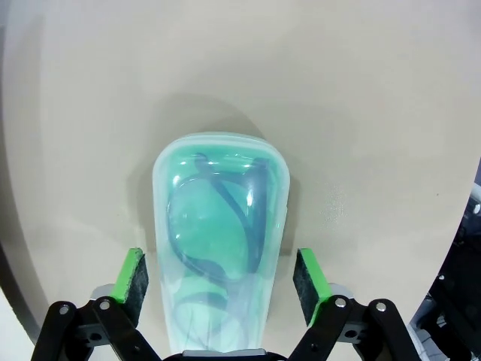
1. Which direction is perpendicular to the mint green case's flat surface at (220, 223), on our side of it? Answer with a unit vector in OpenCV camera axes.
(0.05, 0.20, -0.98)
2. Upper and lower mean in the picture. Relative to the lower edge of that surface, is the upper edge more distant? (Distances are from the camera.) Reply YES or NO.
NO
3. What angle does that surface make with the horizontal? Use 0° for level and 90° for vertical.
9°
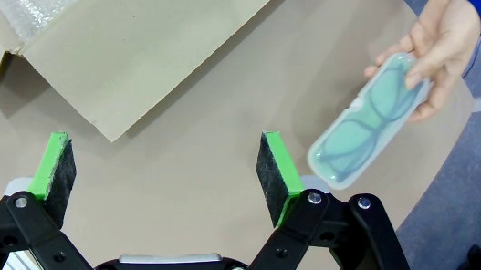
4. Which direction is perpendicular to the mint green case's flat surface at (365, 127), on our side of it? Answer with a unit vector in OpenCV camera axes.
(-0.14, 0.11, -0.98)
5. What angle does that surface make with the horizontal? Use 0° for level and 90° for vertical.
18°
